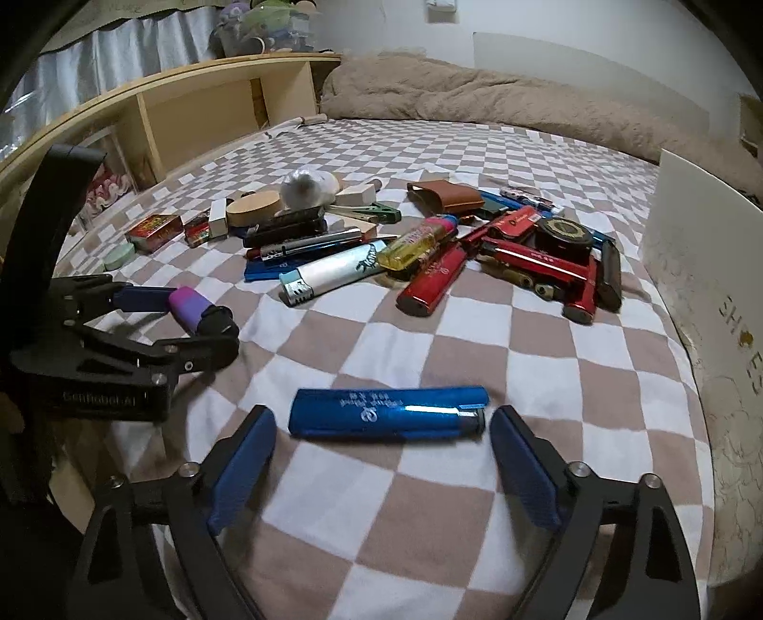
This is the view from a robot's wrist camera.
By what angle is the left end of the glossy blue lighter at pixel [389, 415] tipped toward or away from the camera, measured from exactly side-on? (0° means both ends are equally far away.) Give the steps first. Ends: left [288, 411]; right [489, 413]
Axis, right to left (right, down, forward): (-1.00, 0.02, 0.10)
Result: 5° away
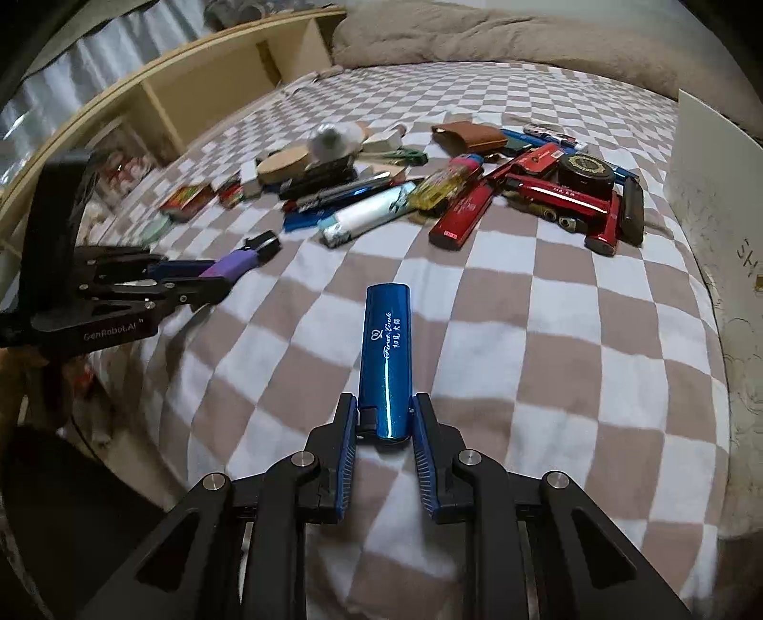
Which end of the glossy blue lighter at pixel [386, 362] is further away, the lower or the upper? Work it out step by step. Ends: lower [382, 441]; upper [391, 283]
Axis, upper to lower (right, down, forward): (-0.06, 0.80, -0.60)
Result: upper
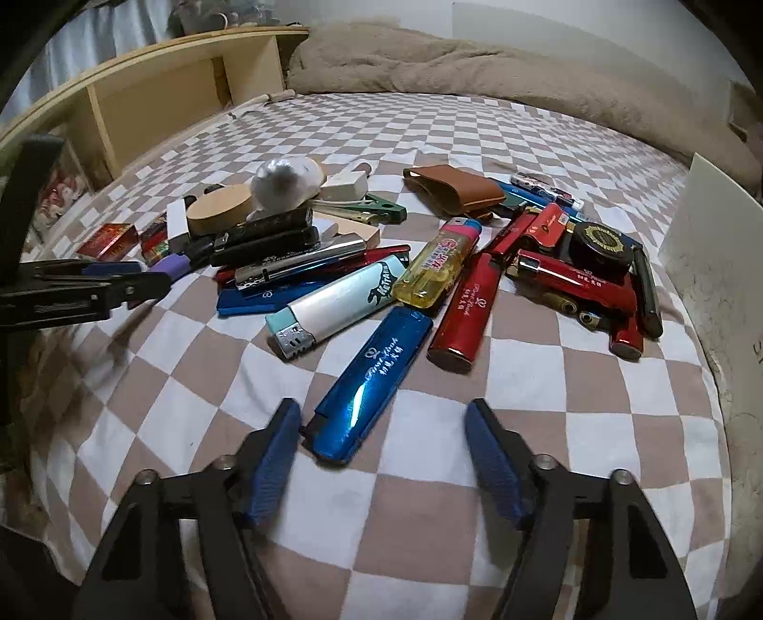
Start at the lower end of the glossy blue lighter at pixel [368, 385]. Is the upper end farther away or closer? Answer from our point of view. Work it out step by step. Ends: upper [419, 310]; lower [316, 457]
Axis, lower to upper (right, down, forward): (0.50, -0.62, 0.60)
Result: farther away
